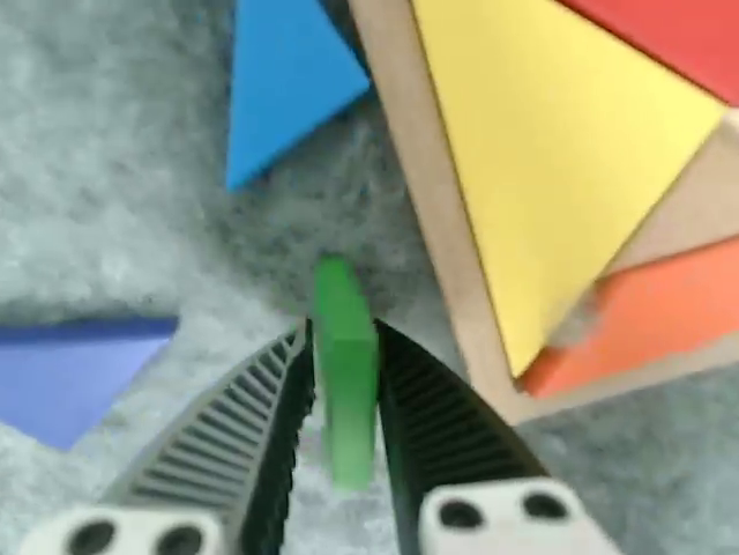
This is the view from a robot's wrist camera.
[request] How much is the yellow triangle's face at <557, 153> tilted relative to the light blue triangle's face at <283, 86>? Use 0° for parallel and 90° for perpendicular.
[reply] 1°
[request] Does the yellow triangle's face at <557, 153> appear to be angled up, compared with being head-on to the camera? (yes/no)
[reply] no
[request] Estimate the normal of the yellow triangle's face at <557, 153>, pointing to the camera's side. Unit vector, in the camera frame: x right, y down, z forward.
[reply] [0.06, 0.45, -0.89]
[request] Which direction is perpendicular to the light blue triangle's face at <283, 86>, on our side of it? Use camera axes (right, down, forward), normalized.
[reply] [0.05, 0.43, -0.90]
